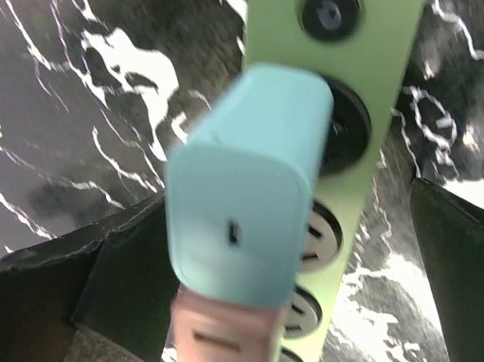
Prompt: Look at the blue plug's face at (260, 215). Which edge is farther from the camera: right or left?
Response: Left

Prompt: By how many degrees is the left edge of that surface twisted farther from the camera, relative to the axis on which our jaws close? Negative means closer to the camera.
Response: 9

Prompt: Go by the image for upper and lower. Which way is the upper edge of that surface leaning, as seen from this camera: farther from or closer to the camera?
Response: Closer

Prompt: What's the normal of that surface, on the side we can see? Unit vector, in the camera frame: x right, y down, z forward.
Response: [-0.29, 0.57, -0.77]

